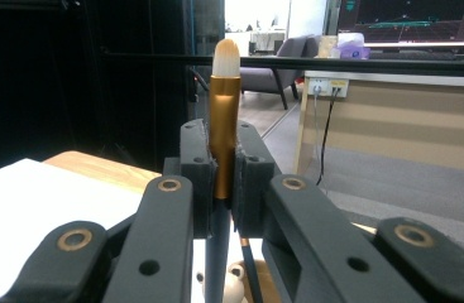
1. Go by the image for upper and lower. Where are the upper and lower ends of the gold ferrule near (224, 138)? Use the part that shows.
(223, 76) and (224, 198)
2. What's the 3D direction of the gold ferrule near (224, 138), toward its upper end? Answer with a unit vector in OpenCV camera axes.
(0.00, -0.99, -0.13)
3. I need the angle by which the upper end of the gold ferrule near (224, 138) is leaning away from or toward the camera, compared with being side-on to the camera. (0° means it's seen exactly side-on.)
5° toward the camera.
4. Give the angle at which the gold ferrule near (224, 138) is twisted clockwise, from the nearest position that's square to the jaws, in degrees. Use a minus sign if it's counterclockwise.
-1
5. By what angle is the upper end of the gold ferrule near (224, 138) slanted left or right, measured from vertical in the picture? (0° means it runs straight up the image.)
0°.
